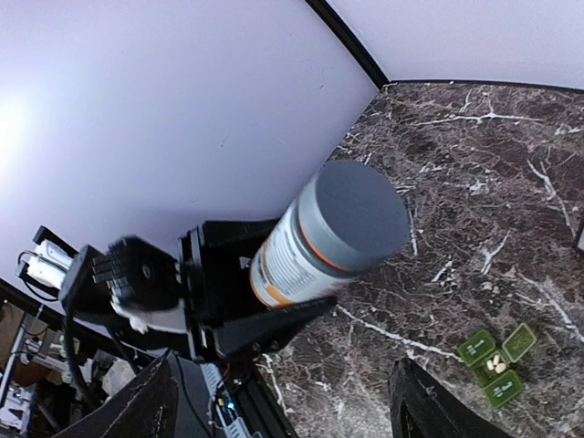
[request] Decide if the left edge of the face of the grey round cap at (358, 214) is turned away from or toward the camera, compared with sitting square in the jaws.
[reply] toward
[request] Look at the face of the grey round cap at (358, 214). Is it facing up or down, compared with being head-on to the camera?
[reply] up
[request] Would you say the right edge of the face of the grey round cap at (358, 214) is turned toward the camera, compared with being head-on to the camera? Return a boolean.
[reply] false
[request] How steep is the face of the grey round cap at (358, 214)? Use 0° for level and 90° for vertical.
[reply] 63 degrees
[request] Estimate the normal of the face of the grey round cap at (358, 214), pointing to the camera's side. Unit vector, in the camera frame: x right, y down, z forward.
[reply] x=0.34, y=-0.38, z=-0.86
